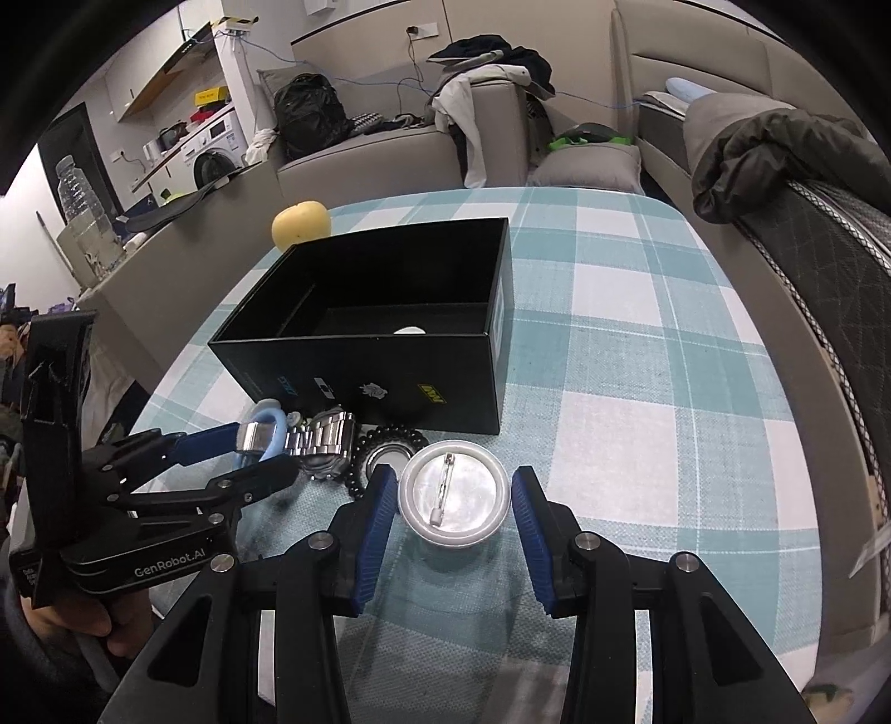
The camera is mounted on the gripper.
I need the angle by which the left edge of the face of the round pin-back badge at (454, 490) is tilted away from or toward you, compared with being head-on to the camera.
Away from me by 4 degrees.
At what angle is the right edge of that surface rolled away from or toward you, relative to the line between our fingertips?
Toward me by 3 degrees.
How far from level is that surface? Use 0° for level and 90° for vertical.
12 degrees.
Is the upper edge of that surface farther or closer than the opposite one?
Farther.
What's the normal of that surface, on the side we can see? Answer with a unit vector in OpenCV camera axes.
(-0.08, -0.54, -0.84)
